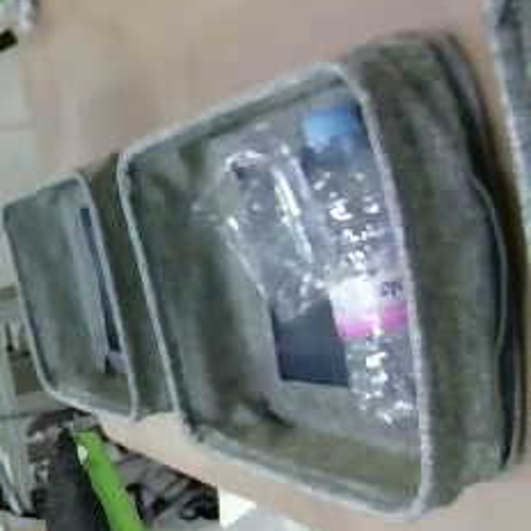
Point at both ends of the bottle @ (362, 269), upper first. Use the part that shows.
(322, 109) and (387, 431)
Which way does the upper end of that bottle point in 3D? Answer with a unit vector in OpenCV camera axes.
[-0.21, -0.97, 0.07]
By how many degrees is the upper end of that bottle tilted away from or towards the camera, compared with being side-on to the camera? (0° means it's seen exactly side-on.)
3 deg away
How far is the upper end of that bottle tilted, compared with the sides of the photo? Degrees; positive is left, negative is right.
11
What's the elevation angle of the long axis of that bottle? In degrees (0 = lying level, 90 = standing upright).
5 deg
